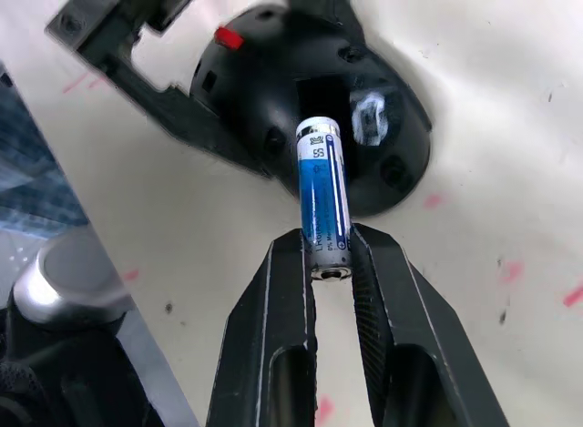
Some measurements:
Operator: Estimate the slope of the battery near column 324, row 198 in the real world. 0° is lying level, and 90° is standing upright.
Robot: 16 deg
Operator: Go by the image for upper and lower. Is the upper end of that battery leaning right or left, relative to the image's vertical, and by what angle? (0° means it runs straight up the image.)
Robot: 7 deg left
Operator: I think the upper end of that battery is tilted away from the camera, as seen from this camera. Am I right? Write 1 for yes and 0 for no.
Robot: 1
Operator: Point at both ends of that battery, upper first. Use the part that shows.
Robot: column 314, row 116 and column 333, row 279
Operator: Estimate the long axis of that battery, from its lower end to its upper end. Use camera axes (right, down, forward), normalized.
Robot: x=-0.05, y=-0.87, z=0.49
